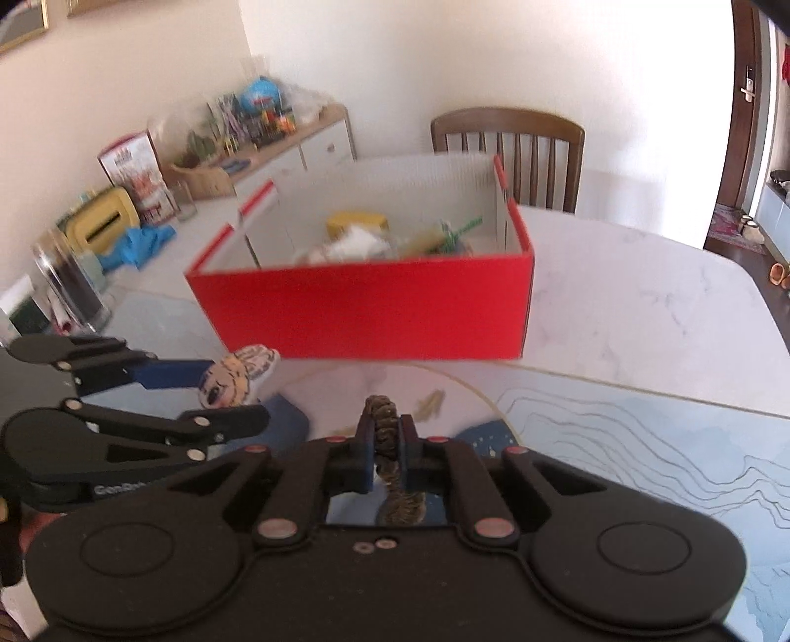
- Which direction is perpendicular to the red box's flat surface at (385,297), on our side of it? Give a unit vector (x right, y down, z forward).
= (-0.12, 0.73, -0.67)
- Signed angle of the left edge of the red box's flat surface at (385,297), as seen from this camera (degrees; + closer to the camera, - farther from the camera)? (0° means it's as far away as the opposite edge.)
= -10
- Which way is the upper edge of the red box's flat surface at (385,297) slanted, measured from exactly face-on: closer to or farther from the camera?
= Closer to the camera
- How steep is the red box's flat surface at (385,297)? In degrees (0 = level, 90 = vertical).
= 87°
